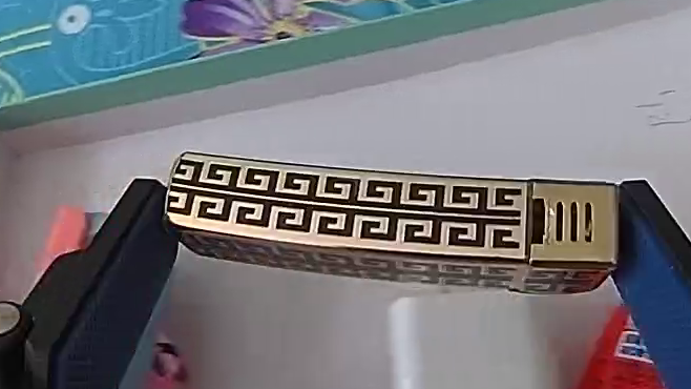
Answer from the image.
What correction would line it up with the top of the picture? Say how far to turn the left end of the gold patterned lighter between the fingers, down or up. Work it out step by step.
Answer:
Ends: left (166, 199); right (618, 240)
Result: turn it 5° down
